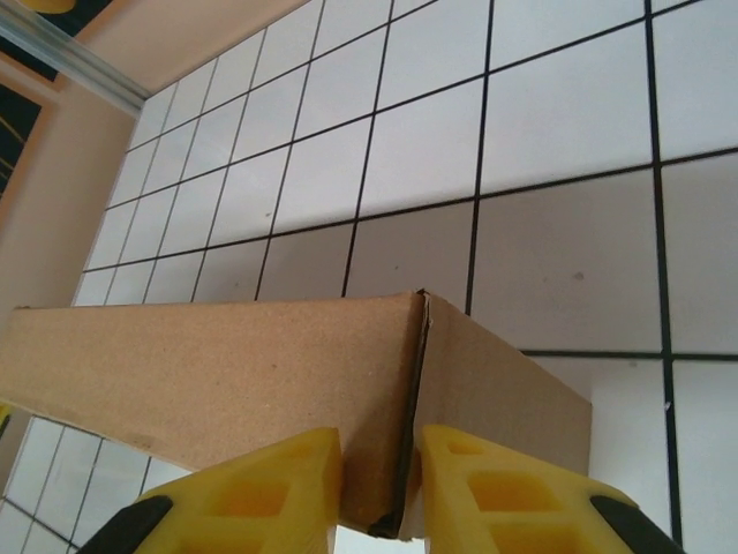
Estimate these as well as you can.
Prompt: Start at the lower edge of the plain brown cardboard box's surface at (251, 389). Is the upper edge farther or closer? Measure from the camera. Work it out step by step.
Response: Normal (right, down, forward): x=-0.57, y=-0.37, z=-0.74
Result: Farther

